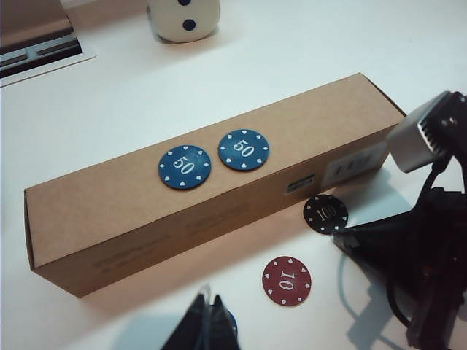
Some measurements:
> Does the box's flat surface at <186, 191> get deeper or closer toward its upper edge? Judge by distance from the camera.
deeper
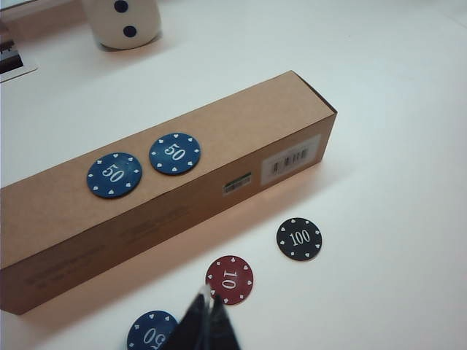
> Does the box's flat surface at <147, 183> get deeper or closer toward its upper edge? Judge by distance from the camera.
deeper
